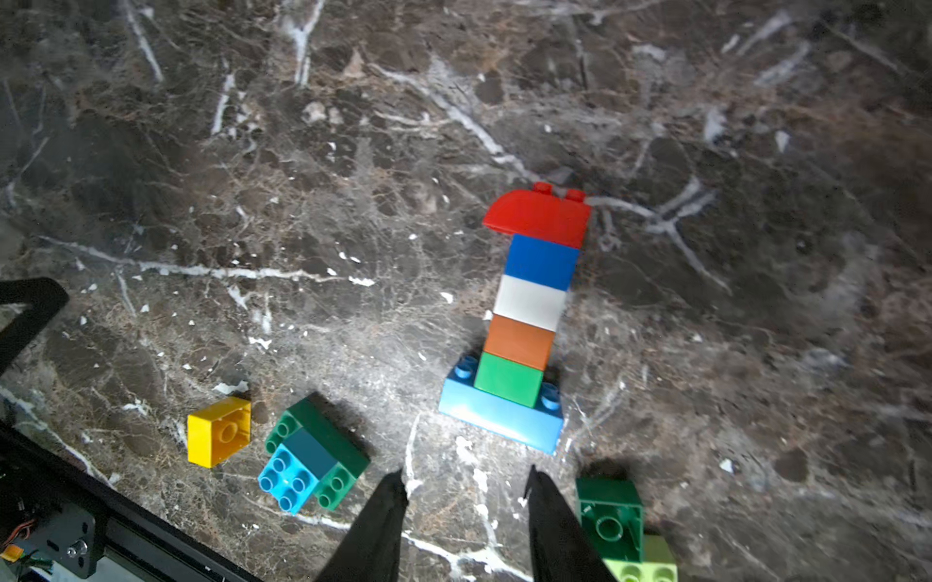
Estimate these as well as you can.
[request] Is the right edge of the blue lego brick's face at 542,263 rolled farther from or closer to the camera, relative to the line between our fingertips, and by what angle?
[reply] closer by 12°
